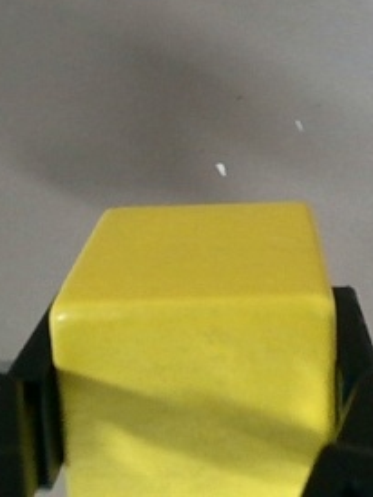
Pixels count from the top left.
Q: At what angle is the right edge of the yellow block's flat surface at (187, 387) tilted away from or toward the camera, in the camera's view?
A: Toward by 5 deg
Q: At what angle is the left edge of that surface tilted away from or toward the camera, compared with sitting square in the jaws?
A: 0 deg
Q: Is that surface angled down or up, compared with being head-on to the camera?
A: Down
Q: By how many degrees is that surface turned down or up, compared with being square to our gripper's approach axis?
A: Up by 1 deg
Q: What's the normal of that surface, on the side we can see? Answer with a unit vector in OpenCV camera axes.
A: x=-0.08, y=0.34, z=-0.94
